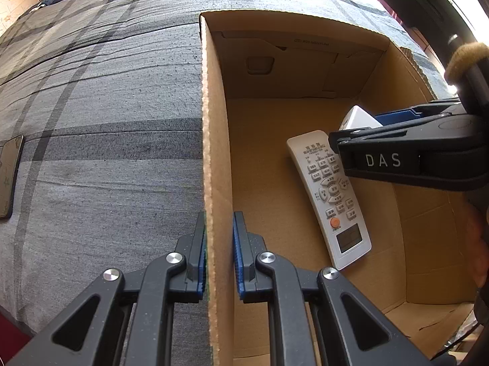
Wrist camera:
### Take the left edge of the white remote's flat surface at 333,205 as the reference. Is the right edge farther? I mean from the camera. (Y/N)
Y

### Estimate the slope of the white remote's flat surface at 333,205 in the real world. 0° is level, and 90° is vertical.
6°.

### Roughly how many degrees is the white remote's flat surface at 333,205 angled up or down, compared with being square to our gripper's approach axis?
Up by 35°.

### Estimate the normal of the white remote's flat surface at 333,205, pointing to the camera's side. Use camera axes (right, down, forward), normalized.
(0.13, -0.25, -0.96)

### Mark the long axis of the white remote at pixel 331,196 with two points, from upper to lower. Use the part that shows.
301,132 and 354,263

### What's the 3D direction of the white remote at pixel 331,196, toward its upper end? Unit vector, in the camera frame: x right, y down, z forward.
(-0.35, -0.91, 0.20)

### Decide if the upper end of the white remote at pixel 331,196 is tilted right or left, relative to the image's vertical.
Left.

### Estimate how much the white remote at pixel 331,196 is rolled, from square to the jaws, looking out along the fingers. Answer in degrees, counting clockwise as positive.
-23

